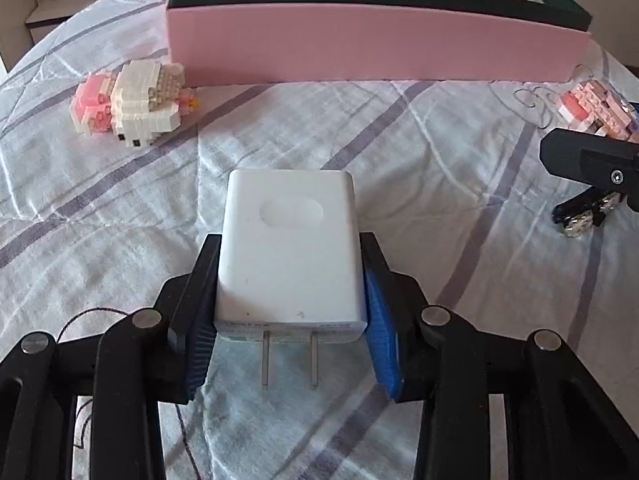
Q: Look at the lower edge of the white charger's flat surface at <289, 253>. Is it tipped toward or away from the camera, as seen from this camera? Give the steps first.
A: Normal (right, down, forward): (0.07, -0.46, -0.88)
Result: toward the camera
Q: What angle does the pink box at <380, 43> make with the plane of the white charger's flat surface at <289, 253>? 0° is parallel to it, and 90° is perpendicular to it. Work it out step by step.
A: Ends: right <589, 62>; left <167, 47>
Axis, left to right (right, down, forward): (0.97, -0.10, 0.22)
Other normal: (0.07, -0.46, -0.88)
Result: 4 degrees
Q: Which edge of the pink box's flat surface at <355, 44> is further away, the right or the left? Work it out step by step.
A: Normal (right, down, forward): (0.20, 0.84, -0.51)
Result: the right edge
